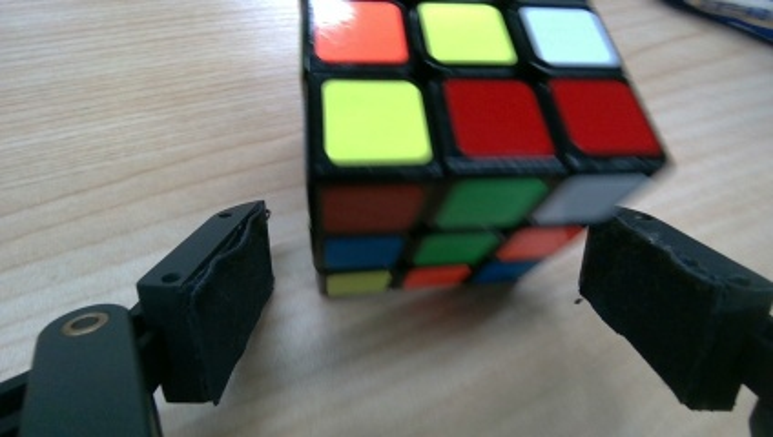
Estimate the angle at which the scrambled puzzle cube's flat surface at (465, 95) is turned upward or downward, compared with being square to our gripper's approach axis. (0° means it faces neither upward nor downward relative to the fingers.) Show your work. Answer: Normal (right, down, forward): [0.13, -0.39, -0.91]
Fingers: [0.00, -0.30, 0.95]
Result: 41° up
